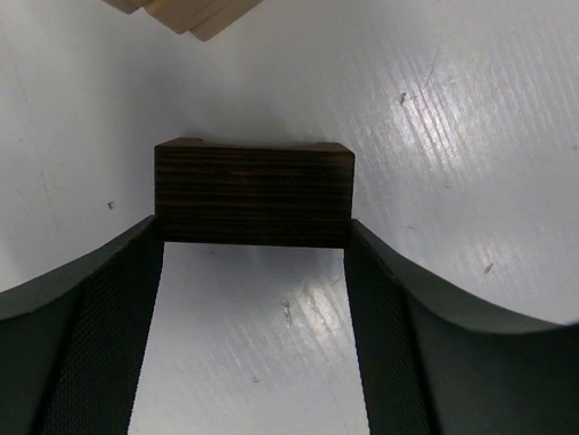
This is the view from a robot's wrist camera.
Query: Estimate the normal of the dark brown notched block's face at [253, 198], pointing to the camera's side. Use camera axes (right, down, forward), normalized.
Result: [0.02, 0.23, -0.97]
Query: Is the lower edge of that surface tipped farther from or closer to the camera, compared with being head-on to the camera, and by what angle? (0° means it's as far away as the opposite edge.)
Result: 11° farther.
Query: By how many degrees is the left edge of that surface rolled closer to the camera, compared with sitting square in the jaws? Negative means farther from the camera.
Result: -1
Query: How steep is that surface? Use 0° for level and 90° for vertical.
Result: 1°.
